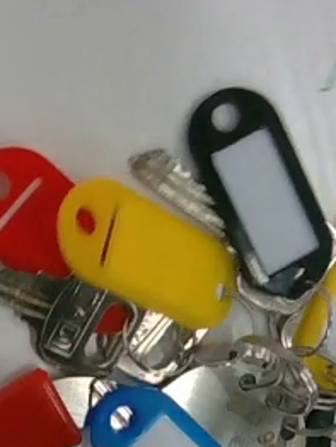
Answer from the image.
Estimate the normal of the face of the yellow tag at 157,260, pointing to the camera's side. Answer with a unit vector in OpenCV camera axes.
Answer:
(0.56, -0.10, -0.82)
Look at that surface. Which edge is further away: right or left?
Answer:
right
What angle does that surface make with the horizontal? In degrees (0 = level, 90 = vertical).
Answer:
13°
